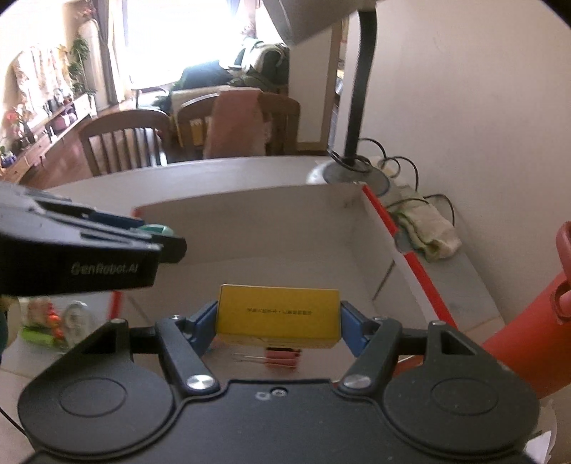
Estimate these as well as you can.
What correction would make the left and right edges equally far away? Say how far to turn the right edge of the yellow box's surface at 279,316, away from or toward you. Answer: turn it 1 degree toward me
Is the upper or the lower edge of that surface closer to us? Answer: the lower edge
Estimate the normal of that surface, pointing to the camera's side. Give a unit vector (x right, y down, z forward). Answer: (0.03, -0.58, -0.82)
